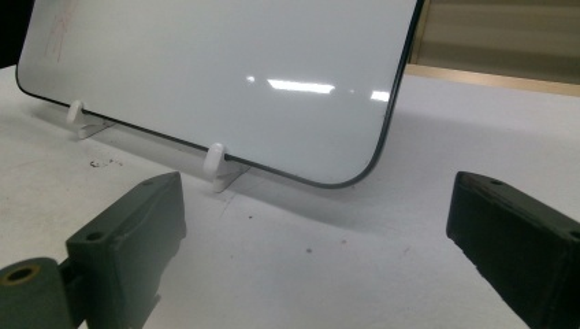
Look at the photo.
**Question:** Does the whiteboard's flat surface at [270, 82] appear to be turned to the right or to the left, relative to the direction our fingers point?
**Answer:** left

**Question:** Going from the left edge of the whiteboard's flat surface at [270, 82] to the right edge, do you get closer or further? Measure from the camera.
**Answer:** closer

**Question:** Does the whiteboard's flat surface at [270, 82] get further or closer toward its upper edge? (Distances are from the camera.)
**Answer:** further

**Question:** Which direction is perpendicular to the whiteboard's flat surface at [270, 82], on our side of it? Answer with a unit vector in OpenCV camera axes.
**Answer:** (-0.37, -0.08, -0.93)

